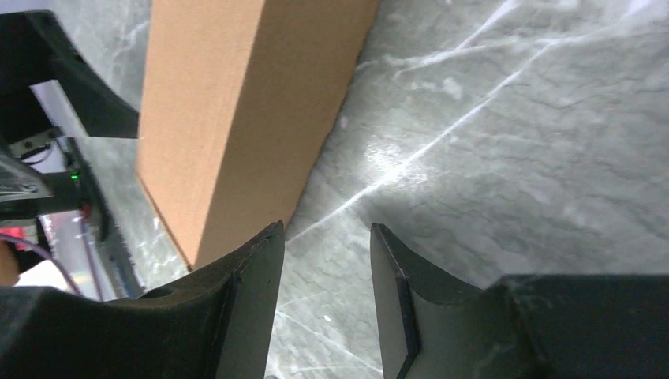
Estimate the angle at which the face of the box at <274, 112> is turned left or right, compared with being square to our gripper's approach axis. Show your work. Normal (right, down, forward): [0.51, 0.60, -0.62]
Fingers: [0.02, -0.77, 0.64]
Result: Right by 32°
